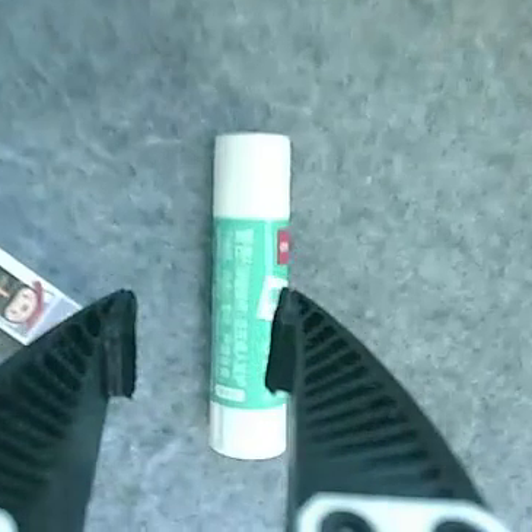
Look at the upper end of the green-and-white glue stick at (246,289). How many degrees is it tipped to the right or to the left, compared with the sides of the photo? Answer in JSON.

{"direction": "right", "degrees": 4}

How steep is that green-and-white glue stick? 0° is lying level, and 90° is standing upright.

2 deg

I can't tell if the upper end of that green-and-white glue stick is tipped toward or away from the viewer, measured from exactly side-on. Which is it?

toward

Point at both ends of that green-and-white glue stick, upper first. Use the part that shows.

(258,134) and (233,459)

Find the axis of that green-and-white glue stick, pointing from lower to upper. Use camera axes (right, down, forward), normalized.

[0.09, -0.99, -0.11]

